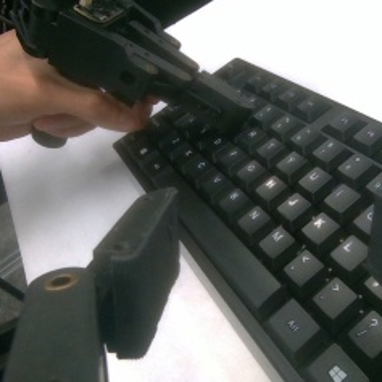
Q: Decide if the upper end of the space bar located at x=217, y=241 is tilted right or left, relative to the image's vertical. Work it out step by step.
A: Ends: upper x=164, y=174; lower x=273, y=310
Result: left
